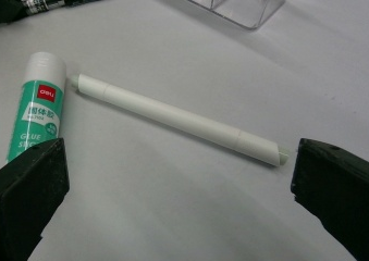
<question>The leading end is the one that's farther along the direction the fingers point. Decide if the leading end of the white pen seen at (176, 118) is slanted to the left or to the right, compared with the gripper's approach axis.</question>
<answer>to the left</answer>
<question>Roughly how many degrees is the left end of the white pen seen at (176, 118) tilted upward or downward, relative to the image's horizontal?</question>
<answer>upward by 20 degrees</answer>
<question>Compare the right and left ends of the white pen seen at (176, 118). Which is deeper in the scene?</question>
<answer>the left end</answer>
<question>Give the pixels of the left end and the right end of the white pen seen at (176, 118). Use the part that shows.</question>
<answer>(70, 80) and (287, 158)</answer>
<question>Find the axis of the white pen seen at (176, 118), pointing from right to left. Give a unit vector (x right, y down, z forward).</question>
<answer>x=-0.93, y=-0.35, z=0.12</answer>
